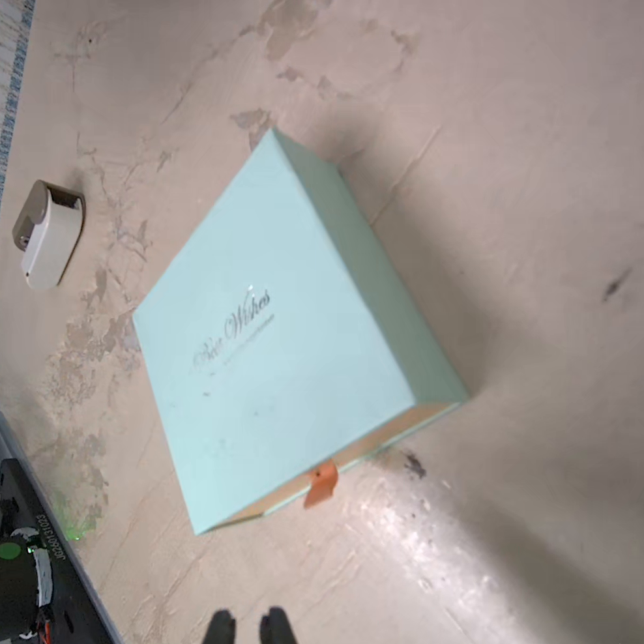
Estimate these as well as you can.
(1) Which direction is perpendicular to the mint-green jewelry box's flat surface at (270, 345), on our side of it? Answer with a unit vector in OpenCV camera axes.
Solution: (-0.55, -0.15, -0.82)
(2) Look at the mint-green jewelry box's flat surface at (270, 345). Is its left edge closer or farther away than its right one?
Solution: farther away
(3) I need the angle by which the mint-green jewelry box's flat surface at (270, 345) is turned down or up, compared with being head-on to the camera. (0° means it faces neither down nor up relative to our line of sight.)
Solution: up by 8 deg
